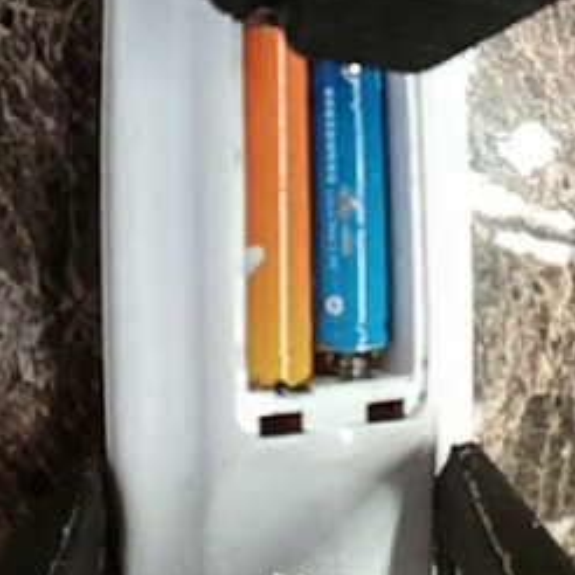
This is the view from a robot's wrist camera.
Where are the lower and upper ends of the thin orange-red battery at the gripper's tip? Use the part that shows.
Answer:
(282, 387) and (273, 26)
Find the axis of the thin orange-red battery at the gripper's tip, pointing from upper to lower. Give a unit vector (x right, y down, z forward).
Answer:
[0.03, 1.00, 0.06]
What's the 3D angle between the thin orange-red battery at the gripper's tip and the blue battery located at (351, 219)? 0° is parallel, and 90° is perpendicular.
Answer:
2°
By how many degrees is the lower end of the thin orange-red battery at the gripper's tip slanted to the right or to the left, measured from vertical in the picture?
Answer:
Right by 1°
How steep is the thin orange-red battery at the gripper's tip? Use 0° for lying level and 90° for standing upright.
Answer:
1°
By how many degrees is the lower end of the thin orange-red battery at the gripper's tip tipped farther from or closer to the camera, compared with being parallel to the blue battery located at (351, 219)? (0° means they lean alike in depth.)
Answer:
Closer by 2°
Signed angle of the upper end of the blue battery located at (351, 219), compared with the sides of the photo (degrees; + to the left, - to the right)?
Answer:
1
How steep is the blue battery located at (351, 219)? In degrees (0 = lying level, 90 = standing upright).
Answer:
1°
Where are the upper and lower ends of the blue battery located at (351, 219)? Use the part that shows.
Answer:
(347, 63) and (352, 375)
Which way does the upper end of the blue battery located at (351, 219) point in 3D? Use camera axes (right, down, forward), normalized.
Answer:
[-0.01, -1.00, -0.09]
